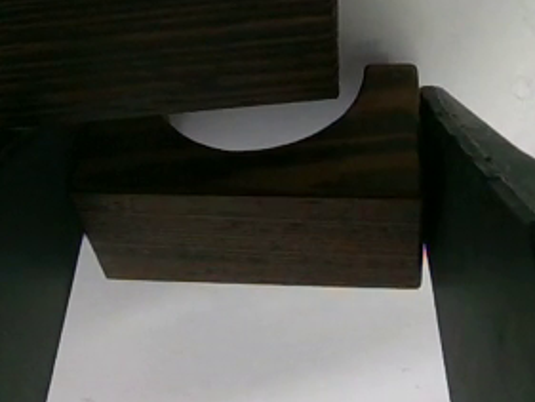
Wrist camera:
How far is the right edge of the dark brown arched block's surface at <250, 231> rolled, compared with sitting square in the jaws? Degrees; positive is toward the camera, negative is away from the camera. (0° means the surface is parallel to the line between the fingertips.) 4
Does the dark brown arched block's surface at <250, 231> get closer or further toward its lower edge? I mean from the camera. further
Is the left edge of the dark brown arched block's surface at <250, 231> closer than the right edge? no
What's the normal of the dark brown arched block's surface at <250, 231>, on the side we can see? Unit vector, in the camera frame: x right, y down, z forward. x=-0.10, y=0.81, z=-0.57
